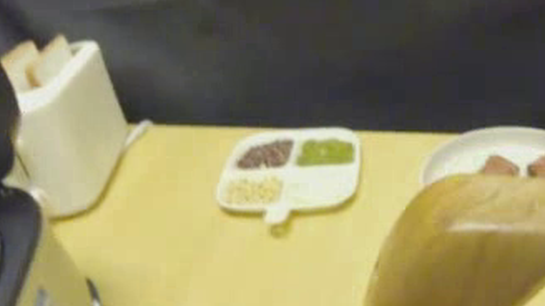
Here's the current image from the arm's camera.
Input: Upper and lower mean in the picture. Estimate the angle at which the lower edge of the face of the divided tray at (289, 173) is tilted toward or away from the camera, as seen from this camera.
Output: toward the camera by 53°
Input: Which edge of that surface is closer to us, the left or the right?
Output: the right edge
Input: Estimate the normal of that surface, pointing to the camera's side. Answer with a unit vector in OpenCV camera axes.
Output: (-0.18, -0.82, -0.55)
